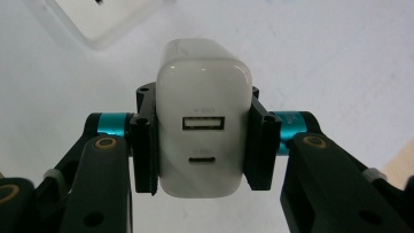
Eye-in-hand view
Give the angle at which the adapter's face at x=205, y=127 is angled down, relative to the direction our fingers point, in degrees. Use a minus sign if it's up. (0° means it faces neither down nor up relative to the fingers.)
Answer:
1
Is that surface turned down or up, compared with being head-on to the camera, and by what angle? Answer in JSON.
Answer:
{"direction": "down", "degrees": 24}
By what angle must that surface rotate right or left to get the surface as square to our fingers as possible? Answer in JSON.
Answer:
{"turn": "right", "degrees": 1}
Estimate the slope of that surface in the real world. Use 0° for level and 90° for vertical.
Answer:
25°.
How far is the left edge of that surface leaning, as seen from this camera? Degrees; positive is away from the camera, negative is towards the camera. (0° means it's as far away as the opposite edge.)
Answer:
-8
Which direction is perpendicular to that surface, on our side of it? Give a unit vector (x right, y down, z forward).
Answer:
[0.13, 0.36, -0.92]
